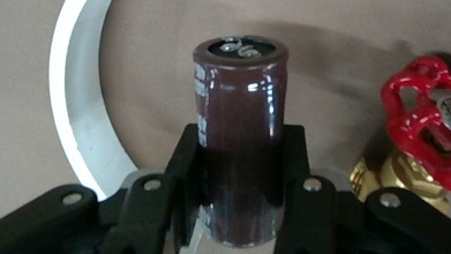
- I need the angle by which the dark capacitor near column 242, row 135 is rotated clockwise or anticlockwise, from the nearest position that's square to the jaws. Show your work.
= Ends: lower column 238, row 246; upper column 245, row 36
Axis, upper to lower (right, down, forward): [-0.01, 0.90, 0.43]
Fingers: [0.10, -0.36, 0.93]
Result: Clockwise by 4 degrees.
